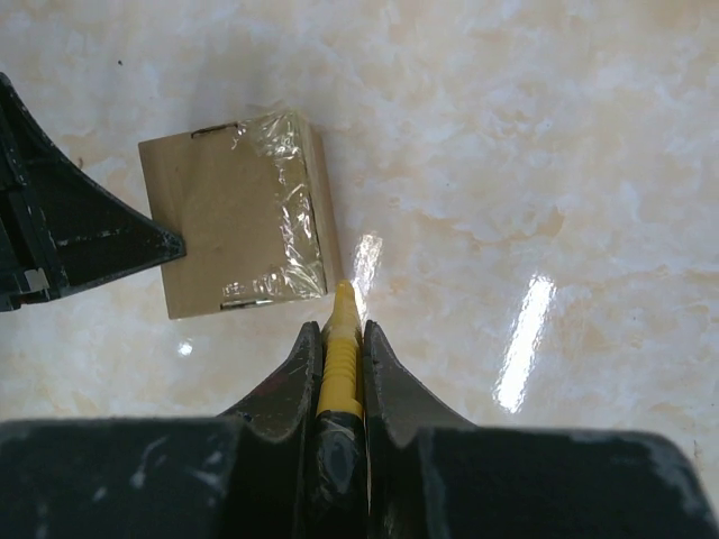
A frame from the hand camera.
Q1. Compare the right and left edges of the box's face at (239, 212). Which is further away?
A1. left

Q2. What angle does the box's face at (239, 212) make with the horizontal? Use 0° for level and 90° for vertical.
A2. 0°

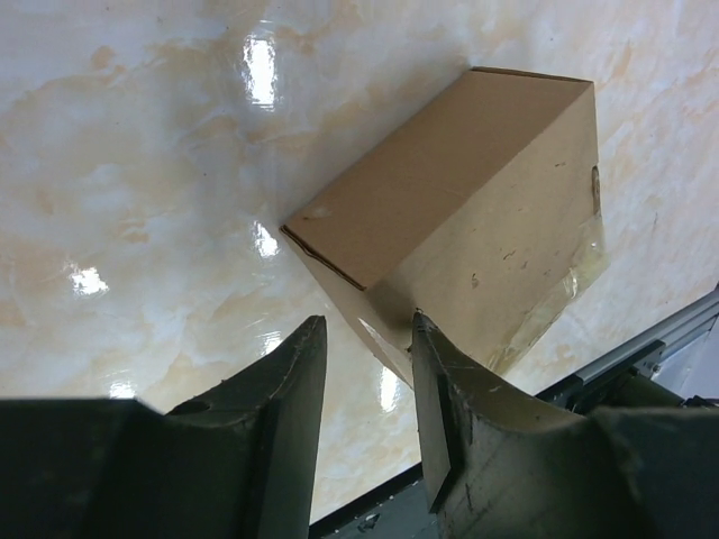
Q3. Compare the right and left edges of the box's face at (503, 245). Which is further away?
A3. right

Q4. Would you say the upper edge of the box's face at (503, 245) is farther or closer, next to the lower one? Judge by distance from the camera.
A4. closer

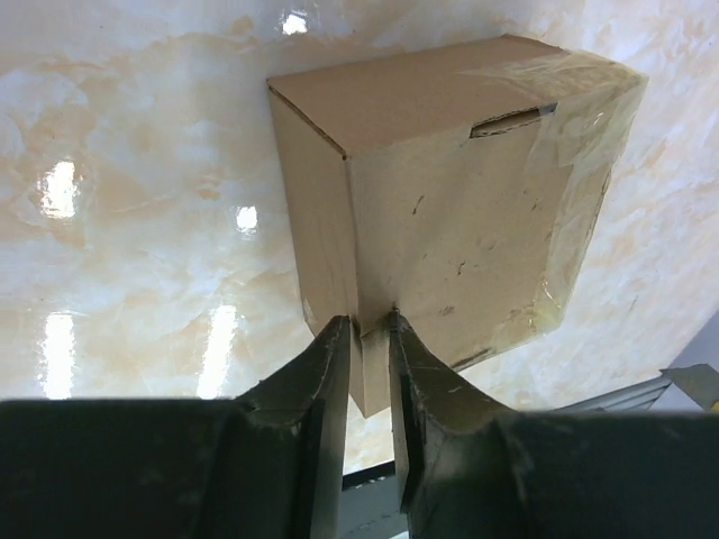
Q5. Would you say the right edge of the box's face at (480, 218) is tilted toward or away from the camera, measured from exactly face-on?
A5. away

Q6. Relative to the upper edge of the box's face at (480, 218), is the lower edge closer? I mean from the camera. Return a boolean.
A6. false

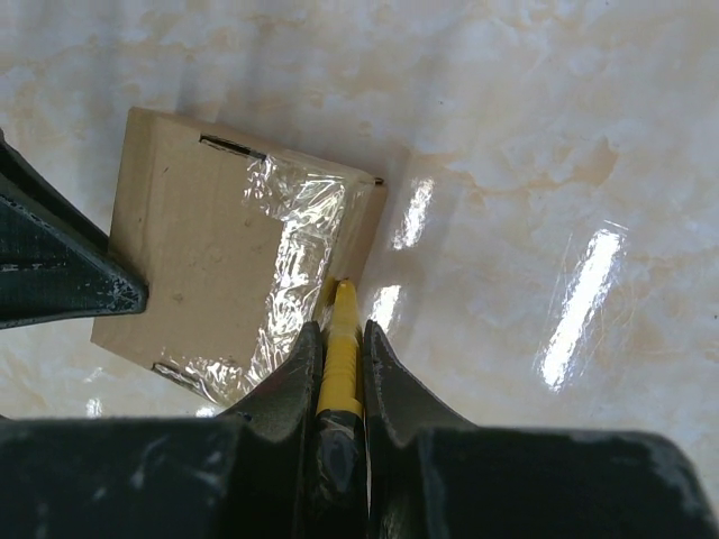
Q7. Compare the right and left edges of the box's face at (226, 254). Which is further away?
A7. left

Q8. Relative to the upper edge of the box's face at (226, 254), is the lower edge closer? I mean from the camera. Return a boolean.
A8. false

